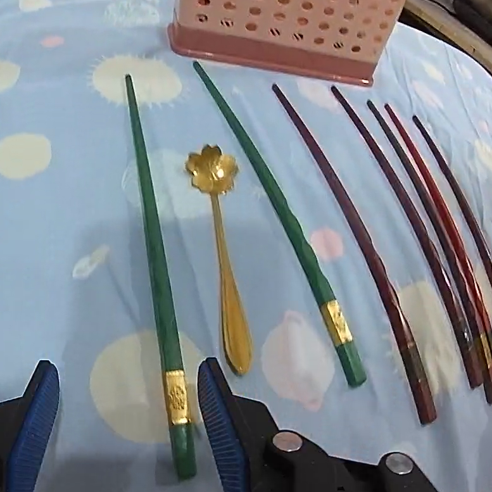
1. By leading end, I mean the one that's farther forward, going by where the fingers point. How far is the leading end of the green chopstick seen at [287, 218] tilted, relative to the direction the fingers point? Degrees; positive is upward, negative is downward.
44
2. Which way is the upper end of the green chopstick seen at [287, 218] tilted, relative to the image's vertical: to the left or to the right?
left
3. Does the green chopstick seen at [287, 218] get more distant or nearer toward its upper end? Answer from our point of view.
more distant
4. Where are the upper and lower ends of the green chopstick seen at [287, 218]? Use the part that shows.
[193, 62] and [359, 385]
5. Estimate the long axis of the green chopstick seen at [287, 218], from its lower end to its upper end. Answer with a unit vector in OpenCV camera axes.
[-0.35, -0.82, 0.45]
